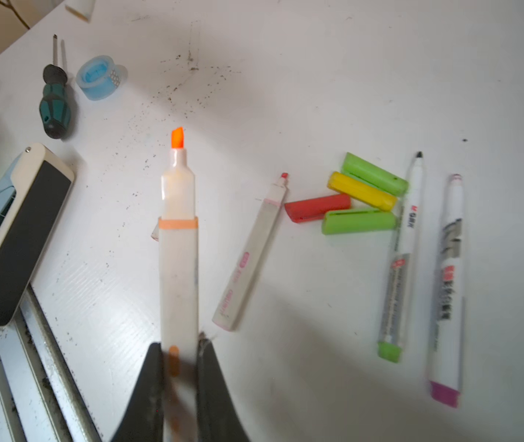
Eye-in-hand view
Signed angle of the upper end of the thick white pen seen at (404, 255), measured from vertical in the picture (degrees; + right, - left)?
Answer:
8
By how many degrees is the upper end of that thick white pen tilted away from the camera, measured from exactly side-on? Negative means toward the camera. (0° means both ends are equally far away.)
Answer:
25
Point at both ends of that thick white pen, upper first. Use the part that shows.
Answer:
(419, 151) and (389, 360)
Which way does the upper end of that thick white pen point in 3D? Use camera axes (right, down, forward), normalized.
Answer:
[0.30, -0.87, 0.39]
